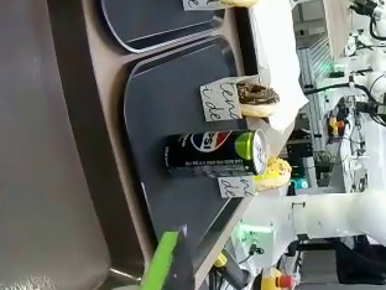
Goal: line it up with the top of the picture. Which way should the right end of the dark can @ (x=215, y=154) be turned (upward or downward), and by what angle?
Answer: turn it down by 4°
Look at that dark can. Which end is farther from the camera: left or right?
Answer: left
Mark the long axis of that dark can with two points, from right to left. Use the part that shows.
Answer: (x=266, y=151) and (x=163, y=157)
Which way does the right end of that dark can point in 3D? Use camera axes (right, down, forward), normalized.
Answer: (0.88, -0.07, -0.46)
